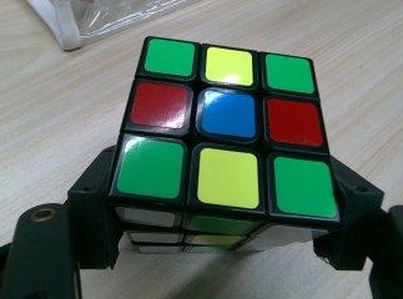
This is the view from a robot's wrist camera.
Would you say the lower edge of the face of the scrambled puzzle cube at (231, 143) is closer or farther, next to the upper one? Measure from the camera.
closer
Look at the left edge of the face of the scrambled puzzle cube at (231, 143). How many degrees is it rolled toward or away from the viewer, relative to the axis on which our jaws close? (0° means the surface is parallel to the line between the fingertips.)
toward the viewer by 3 degrees
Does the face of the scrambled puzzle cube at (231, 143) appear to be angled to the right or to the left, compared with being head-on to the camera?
to the right
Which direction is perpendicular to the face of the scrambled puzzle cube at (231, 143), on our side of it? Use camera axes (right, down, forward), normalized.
(0.10, -0.49, -0.87)
